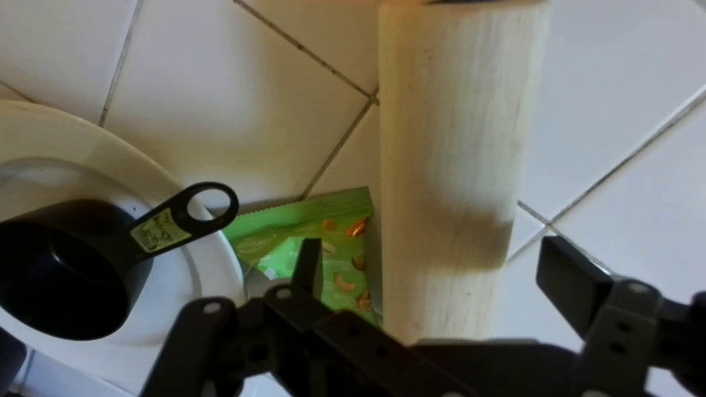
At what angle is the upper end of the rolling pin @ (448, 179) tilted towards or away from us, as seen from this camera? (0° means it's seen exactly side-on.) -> towards by 29 deg
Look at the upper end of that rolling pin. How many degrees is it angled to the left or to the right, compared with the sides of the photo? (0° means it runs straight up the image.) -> right by 6 deg
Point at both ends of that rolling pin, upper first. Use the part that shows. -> (467, 0) and (431, 348)
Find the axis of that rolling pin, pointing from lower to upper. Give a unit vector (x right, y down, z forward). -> x=-0.01, y=-0.89, z=-0.46
